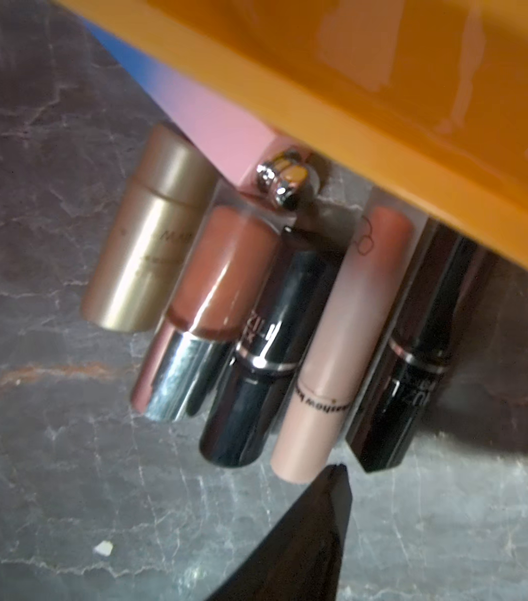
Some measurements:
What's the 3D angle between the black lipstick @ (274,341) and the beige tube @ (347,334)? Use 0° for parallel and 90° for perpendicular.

3 degrees.

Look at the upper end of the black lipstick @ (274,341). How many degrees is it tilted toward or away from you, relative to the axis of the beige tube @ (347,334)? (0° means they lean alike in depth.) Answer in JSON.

{"direction": "toward", "degrees": 1}

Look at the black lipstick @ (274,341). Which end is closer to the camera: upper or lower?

Upper.

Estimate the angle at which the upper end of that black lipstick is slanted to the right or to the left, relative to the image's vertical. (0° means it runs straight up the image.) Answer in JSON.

{"direction": "right", "degrees": 23}

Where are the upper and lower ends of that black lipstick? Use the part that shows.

(319,237) and (220,466)

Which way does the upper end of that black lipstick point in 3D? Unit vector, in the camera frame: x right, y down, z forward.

[0.34, -0.87, -0.36]

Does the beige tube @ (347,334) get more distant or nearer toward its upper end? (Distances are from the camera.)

Nearer.

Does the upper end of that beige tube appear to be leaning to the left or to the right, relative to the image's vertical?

Right.

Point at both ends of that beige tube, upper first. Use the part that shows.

(396,209) and (289,481)

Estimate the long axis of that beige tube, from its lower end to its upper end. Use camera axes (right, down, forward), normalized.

[0.29, -0.90, -0.34]

